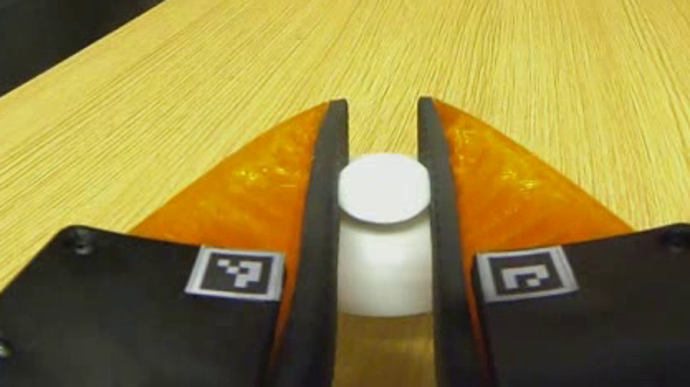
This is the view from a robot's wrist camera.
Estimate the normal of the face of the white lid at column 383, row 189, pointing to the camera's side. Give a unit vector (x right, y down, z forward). [-0.06, -0.61, -0.79]
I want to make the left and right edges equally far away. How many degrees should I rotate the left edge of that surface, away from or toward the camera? Turn it toward the camera by 2 degrees.
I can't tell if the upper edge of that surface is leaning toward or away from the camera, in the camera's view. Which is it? Away.
